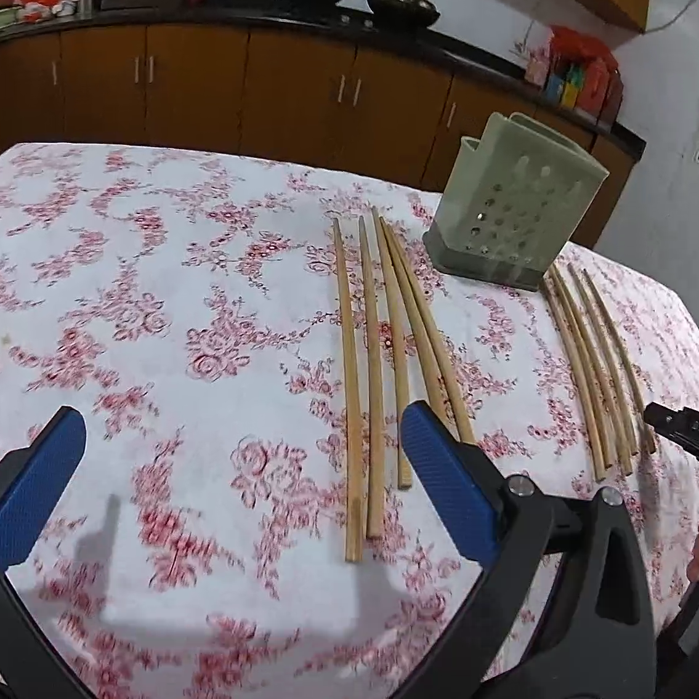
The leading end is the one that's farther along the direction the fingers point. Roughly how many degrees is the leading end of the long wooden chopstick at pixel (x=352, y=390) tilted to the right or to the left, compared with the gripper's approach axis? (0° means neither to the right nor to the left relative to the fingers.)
right by 8°
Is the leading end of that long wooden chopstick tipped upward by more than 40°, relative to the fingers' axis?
nope
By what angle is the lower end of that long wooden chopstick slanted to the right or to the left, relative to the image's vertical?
right by 3°
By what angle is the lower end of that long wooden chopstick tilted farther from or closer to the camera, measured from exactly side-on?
closer by 41°
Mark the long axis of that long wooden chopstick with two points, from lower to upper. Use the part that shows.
(x=354, y=562) and (x=335, y=218)
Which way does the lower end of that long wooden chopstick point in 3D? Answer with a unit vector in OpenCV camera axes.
(0.07, 0.78, -0.63)
